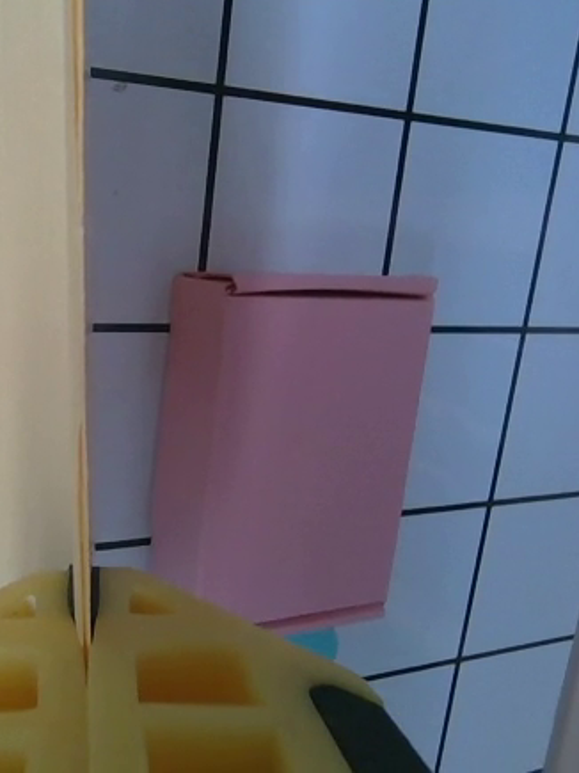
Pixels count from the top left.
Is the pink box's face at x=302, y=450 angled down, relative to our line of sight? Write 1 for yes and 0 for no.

1

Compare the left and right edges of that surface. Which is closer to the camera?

Left

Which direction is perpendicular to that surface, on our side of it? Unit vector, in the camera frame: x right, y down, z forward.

(0.58, 0.24, -0.78)

